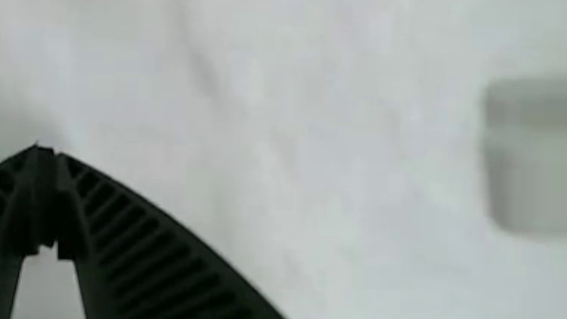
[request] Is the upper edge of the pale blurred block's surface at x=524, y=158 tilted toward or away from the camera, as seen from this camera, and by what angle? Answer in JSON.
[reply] {"direction": "toward", "degrees": 21}
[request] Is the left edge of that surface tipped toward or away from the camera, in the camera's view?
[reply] Toward.
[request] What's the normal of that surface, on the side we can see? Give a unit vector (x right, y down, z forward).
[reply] (0.17, 0.34, -0.92)
